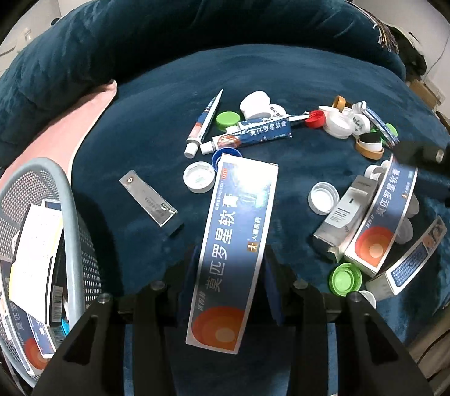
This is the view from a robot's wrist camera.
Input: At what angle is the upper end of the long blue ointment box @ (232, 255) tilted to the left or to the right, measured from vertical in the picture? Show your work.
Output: Ends: upper (249, 158); lower (212, 350)
Result: 11 degrees to the right.
